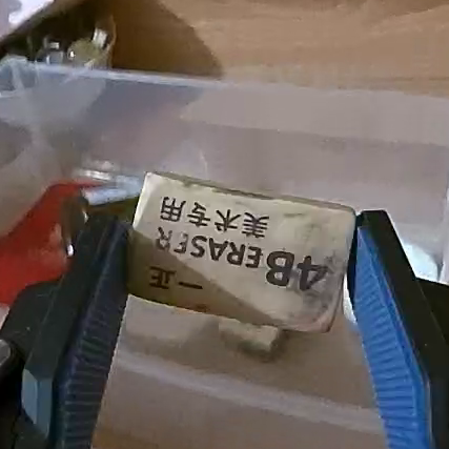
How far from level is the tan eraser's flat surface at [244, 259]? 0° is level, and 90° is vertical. 43°.
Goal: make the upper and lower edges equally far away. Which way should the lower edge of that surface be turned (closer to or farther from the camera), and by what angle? 0°.
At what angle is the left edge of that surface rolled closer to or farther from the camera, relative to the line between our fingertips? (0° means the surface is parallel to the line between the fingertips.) Farther from the camera by 1°.
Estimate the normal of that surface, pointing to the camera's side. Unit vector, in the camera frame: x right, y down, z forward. (-0.02, -0.05, -1.00)
